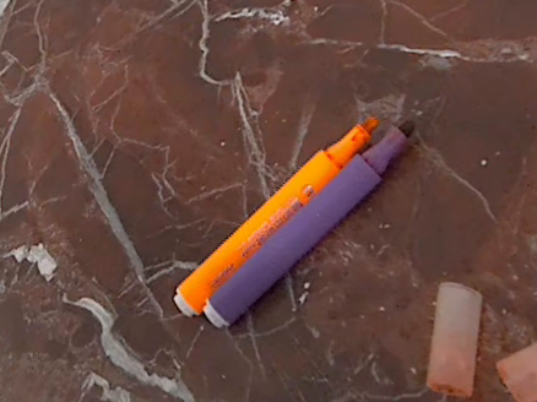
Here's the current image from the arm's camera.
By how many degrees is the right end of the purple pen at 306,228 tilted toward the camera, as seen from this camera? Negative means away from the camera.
6
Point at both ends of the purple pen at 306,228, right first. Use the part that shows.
406,133 and 209,320
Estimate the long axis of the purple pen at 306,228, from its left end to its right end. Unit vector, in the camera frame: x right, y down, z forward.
(0.73, -0.67, -0.12)
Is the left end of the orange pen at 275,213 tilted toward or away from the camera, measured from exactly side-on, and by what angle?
7° away.
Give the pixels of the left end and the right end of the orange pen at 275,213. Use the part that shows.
177,305 and 375,118
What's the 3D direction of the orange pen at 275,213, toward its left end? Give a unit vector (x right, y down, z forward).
(-0.73, 0.67, 0.12)
